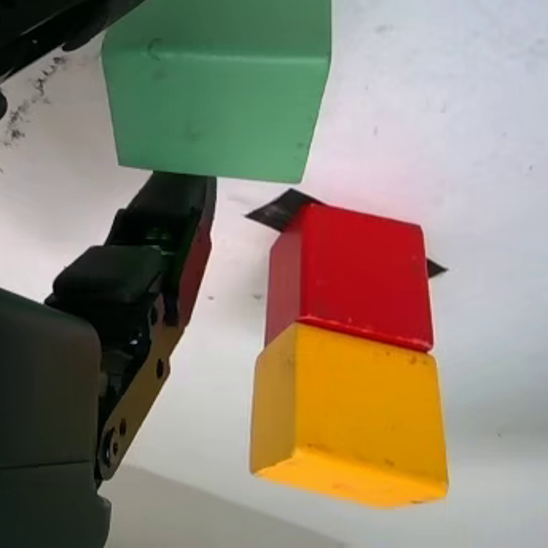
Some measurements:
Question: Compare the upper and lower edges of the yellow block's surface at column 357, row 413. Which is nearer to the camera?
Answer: The lower edge

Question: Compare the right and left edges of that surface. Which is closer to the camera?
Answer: The left edge

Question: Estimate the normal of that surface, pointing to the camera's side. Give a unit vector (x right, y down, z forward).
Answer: (0.32, -0.39, -0.86)

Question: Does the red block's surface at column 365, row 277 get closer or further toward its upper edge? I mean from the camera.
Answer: Further

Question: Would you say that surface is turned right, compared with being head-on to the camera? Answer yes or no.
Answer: Yes

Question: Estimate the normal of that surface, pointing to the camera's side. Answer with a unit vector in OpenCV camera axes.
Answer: (0.31, -0.40, -0.86)

